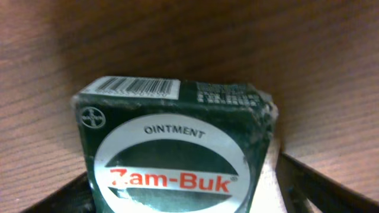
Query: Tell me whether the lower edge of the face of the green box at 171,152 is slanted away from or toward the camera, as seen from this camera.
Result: away
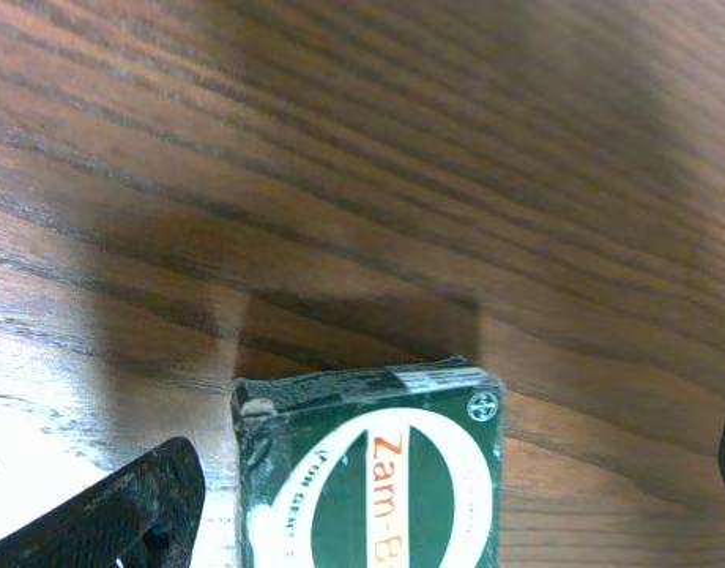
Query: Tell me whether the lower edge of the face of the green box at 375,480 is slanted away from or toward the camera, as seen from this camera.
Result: away
